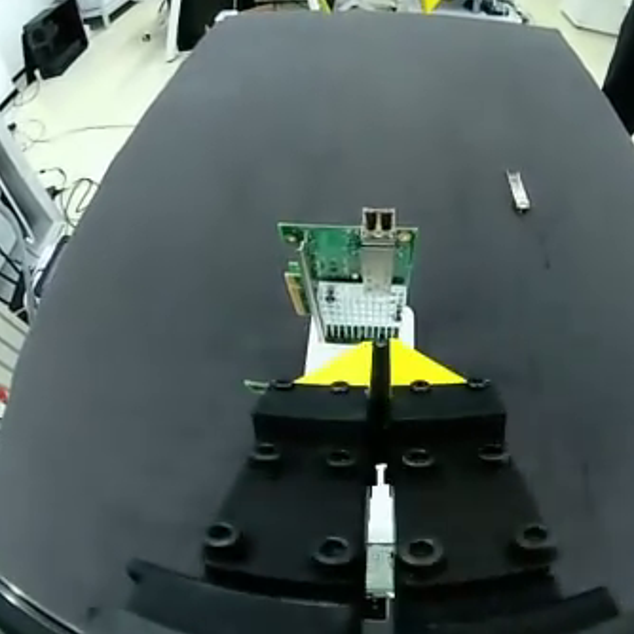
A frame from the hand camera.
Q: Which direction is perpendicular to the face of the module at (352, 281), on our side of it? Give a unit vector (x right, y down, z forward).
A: x=-0.17, y=0.88, z=-0.45
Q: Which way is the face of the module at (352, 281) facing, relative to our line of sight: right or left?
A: left
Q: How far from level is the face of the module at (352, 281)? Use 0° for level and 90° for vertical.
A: 87 deg
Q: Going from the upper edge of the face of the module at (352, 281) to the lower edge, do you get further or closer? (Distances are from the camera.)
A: further
